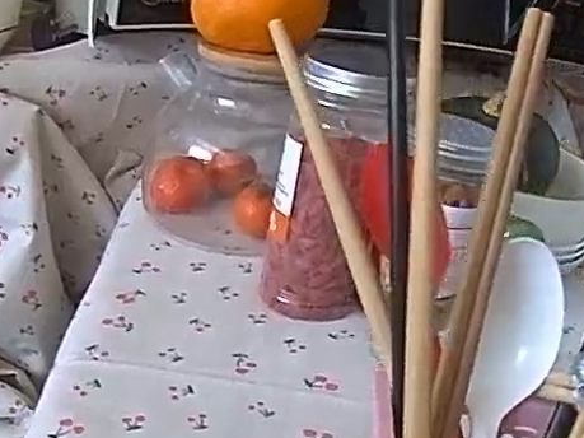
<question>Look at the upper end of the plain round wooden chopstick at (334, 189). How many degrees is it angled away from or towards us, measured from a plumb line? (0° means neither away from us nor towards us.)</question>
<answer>Away by 25°</answer>
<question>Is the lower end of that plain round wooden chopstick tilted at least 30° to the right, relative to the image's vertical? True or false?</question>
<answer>False</answer>
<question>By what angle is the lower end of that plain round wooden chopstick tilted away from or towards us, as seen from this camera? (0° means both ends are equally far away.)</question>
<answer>Towards by 4°</answer>
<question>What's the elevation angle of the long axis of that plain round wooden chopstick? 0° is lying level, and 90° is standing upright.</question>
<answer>52°</answer>
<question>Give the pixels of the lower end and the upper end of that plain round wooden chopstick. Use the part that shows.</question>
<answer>(394, 362) and (273, 20)</answer>
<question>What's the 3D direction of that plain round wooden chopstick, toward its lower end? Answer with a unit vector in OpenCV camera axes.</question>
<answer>[0.34, 0.94, -0.05]</answer>
